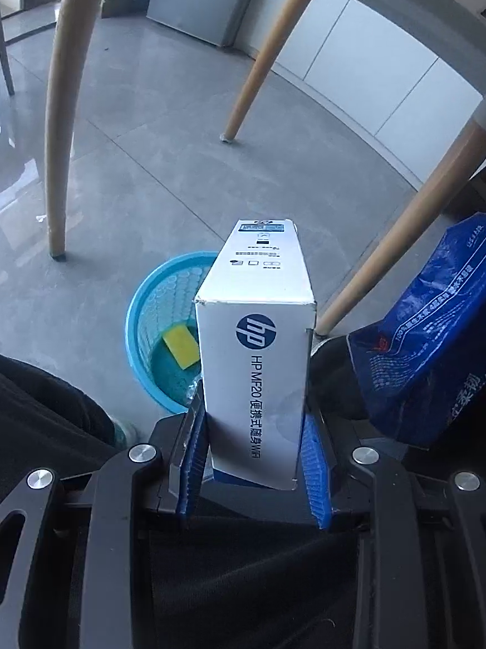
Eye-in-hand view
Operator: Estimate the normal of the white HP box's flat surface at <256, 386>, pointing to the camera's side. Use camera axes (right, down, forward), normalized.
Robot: [-0.12, 0.44, -0.89]
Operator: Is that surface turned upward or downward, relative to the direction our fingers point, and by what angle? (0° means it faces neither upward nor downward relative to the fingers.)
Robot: 8° downward.
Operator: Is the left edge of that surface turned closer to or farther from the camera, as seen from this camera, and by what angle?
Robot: 6° farther from the camera.
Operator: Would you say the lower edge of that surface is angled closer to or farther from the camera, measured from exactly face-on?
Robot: Farther from the camera.
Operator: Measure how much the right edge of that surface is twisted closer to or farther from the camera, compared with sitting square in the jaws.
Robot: 6° closer to the camera.
